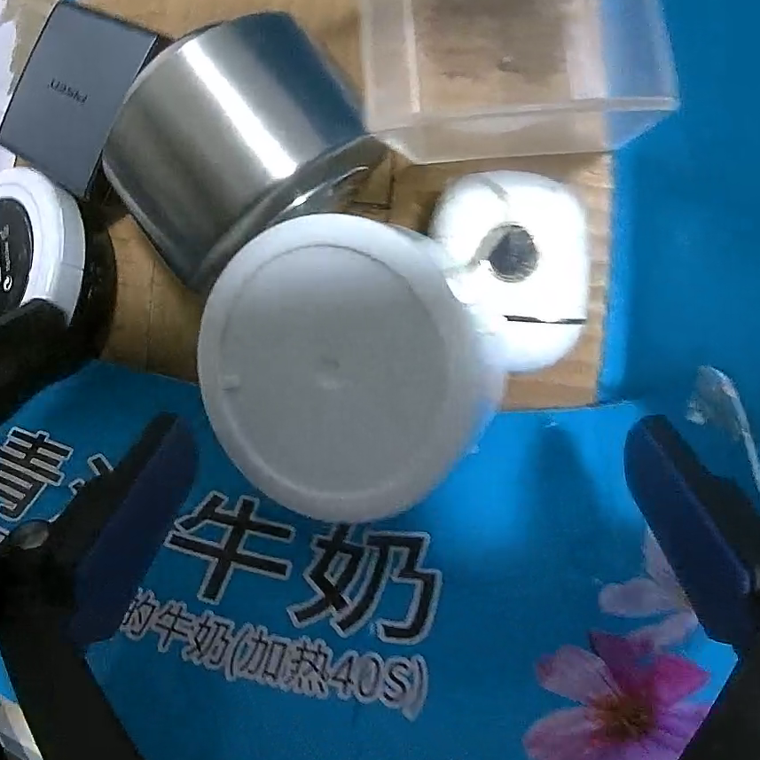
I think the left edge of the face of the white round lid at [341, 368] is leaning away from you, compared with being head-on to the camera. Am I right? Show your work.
Normal (right, down, forward): [-0.34, 0.19, -0.92]
Result: yes
